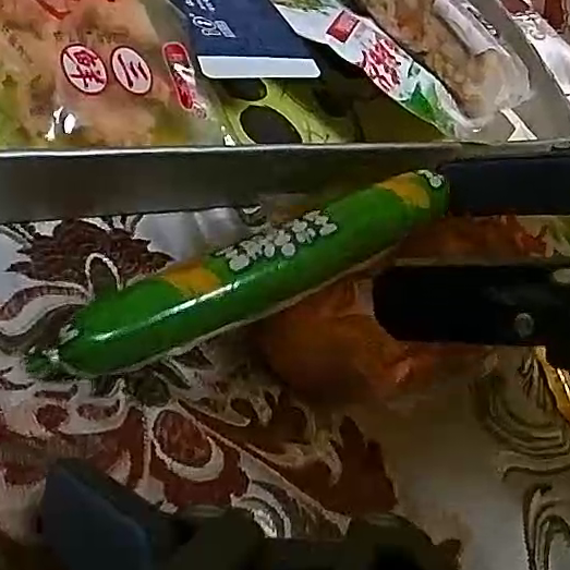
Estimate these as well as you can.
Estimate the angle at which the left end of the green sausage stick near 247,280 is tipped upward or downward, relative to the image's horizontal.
Downward by 24°.

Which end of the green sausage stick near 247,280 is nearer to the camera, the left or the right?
The left end.

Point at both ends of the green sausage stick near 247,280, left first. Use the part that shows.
37,366 and 449,186

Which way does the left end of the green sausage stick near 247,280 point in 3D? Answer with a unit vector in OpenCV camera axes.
(-0.77, 0.33, -0.55)

